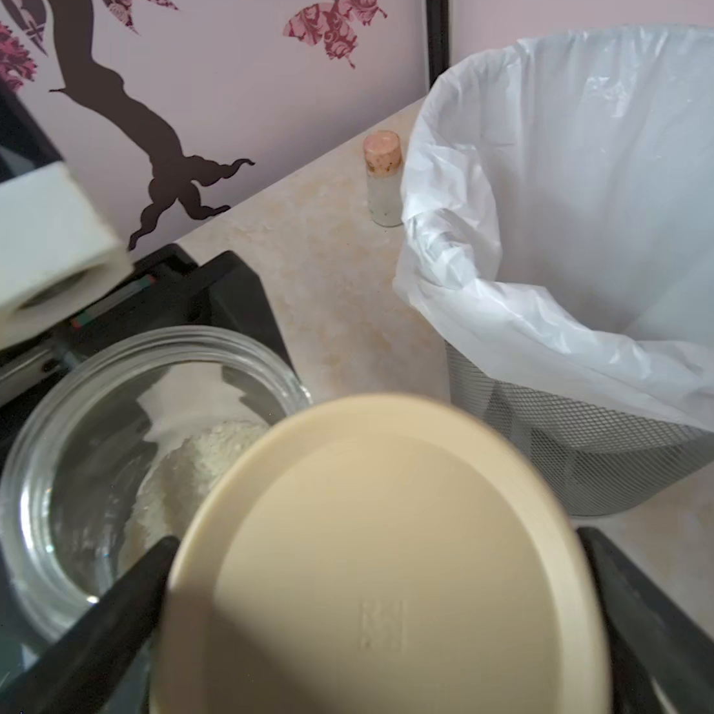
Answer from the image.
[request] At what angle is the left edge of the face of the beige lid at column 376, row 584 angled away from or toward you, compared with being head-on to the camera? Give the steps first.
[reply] Normal (right, down, forward): (0.00, -0.32, -0.95)
Result: 2° toward
